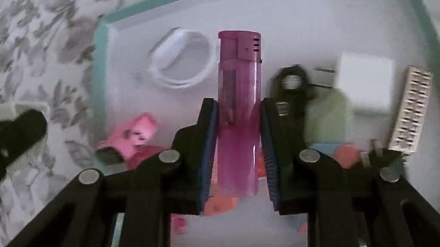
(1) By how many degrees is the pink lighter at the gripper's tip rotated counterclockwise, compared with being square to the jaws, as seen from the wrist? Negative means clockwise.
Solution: -1
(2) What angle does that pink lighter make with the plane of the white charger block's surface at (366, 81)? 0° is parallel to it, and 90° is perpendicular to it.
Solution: 14 degrees
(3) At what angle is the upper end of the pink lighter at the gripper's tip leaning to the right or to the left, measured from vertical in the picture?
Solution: right by 1 degree
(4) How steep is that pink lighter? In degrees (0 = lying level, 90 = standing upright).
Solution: 13 degrees
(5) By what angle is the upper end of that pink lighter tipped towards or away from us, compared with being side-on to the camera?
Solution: towards by 7 degrees
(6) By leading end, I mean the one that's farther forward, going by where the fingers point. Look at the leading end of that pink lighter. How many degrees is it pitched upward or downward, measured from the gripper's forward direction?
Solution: up by 65 degrees
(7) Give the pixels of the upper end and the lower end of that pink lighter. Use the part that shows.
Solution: (239, 30) and (237, 198)
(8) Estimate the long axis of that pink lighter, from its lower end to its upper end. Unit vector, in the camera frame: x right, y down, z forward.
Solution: x=0.02, y=-0.99, z=-0.15
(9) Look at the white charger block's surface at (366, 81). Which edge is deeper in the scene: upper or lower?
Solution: upper
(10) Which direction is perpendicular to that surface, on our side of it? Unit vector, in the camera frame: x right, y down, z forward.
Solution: x=-0.30, y=-0.10, z=-0.95
